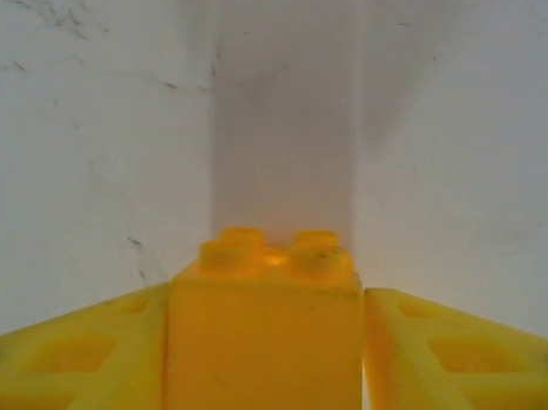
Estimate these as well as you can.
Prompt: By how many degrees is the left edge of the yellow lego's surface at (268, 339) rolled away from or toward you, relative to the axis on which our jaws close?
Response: 1 degree away.

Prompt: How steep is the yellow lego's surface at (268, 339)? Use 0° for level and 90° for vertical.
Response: 5 degrees.

